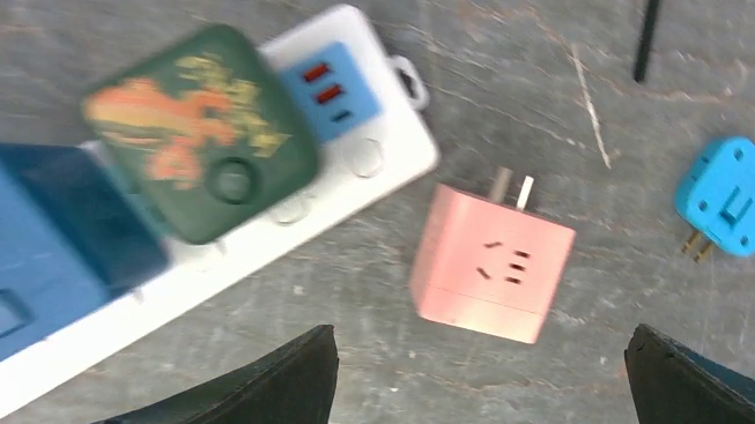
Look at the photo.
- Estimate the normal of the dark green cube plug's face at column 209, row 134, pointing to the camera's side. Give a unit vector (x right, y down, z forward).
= x=0.04, y=0.12, z=-0.99
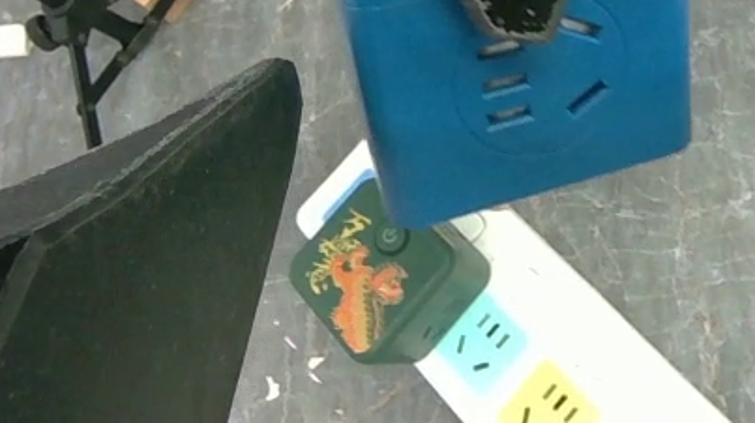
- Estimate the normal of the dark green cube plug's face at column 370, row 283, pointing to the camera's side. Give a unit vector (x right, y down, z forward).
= x=-0.39, y=-0.16, z=-0.90
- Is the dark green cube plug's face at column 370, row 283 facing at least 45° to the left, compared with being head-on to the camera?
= no
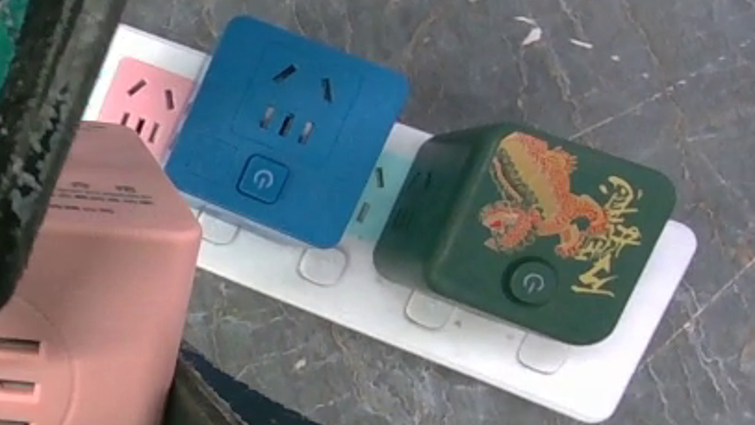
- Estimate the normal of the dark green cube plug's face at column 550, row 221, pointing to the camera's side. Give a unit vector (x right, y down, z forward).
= x=0.28, y=0.02, z=-0.96
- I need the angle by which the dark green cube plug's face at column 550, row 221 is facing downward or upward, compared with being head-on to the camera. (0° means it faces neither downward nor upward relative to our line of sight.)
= 2° down
